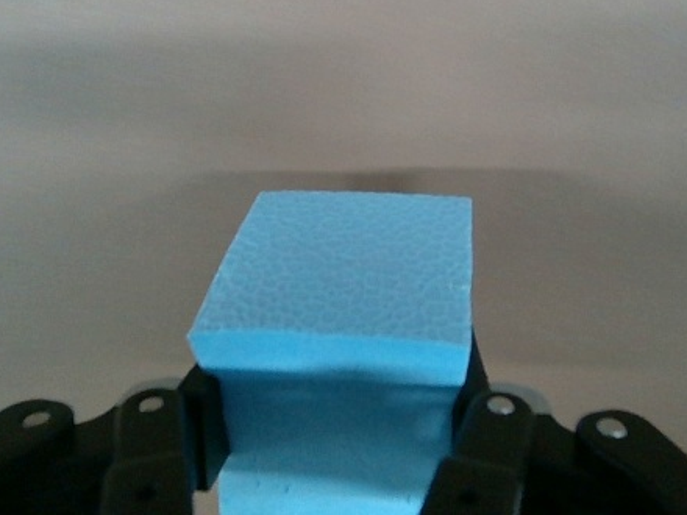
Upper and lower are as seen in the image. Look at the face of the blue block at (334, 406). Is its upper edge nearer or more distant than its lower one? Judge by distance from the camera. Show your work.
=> Normal (right, down, forward): x=-0.13, y=0.51, z=-0.85
Result: nearer
